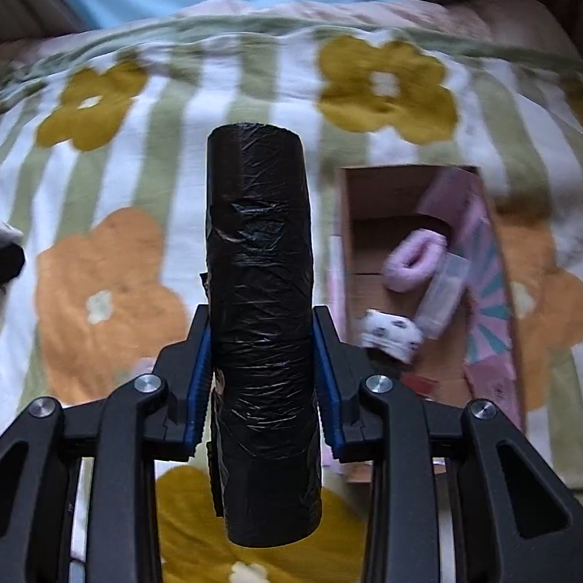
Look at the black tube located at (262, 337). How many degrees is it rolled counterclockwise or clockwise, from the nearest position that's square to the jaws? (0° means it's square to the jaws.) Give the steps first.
Ends: upper (254, 123); lower (270, 546)
Axis, lower to upper (right, down, forward): [-0.05, -1.00, 0.04]
Fingers: [-0.09, -0.44, 0.89]
Result: Counterclockwise by 3°.
